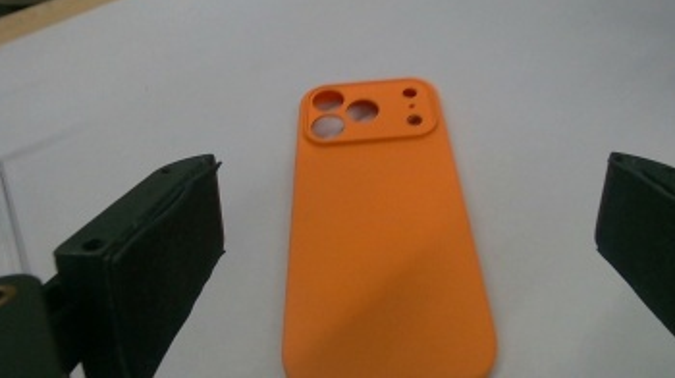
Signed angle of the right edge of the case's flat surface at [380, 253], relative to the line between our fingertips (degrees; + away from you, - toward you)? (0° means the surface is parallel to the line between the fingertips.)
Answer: -3
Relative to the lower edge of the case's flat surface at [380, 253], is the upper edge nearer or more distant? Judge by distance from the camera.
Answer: More distant
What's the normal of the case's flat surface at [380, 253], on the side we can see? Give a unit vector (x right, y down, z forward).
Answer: x=-0.11, y=-0.52, z=-0.84
